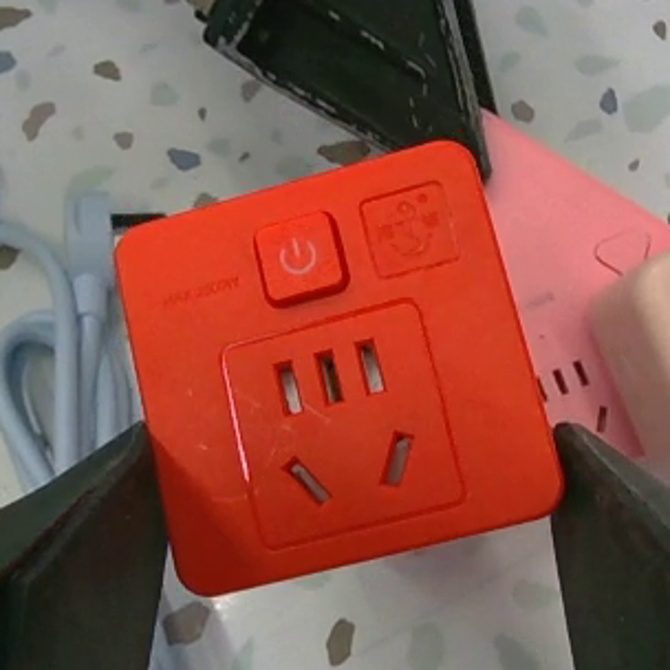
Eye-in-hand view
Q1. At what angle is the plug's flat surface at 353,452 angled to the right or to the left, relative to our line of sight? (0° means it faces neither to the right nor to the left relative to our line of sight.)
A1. to the left by 5 deg

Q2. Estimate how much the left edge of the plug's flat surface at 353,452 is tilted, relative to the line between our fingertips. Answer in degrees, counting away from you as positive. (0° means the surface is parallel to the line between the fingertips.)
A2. 4

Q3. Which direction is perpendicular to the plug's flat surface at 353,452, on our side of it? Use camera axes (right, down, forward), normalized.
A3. (-0.12, -0.15, -0.98)

